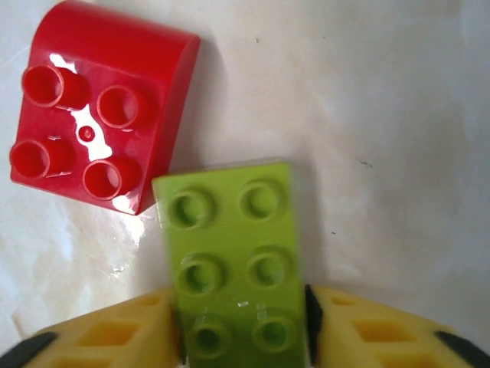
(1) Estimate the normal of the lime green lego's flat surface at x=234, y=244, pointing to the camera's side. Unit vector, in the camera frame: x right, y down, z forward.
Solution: [0.01, 0.12, -0.99]
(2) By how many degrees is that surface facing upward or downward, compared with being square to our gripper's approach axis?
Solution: Upward by 18 degrees
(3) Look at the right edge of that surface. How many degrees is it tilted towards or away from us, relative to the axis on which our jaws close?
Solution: 0 degrees
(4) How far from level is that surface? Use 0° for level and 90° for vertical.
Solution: 2 degrees
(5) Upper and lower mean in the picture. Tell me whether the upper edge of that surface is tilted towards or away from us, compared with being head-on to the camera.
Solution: Towards us
